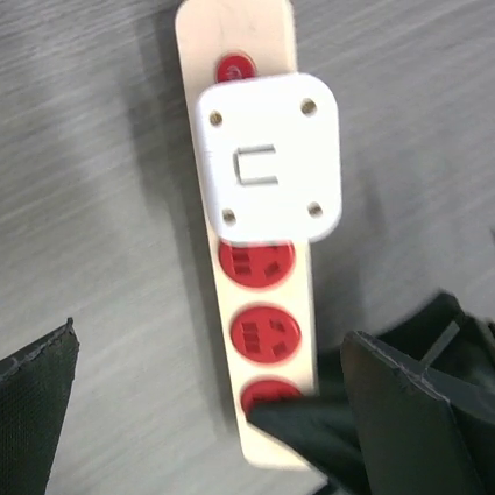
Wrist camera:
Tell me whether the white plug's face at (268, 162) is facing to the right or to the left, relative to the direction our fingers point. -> Left
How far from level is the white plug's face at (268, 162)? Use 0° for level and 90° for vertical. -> 37 deg
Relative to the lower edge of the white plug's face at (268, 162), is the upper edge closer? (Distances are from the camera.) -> Yes
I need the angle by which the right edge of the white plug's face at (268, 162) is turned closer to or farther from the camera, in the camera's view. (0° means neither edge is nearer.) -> Closer by 6 deg
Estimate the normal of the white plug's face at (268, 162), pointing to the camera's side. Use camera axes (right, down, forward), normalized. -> [-0.14, 0.35, -0.93]
